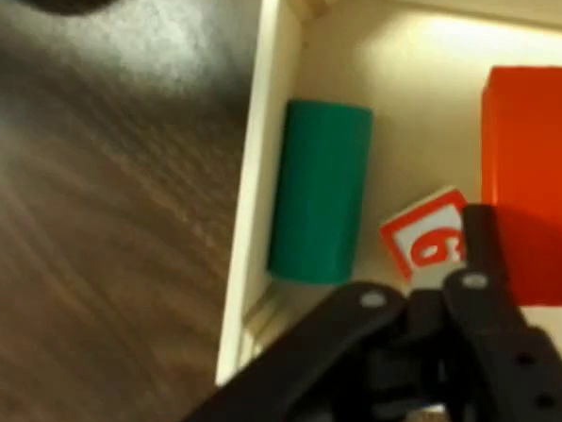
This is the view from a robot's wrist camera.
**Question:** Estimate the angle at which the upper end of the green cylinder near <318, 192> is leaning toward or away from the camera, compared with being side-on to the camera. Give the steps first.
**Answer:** Ends: upper <325, 102>; lower <311, 283>
Axis, lower to upper (right, down, forward): (0.07, -0.99, -0.12)
Result: 6° toward.

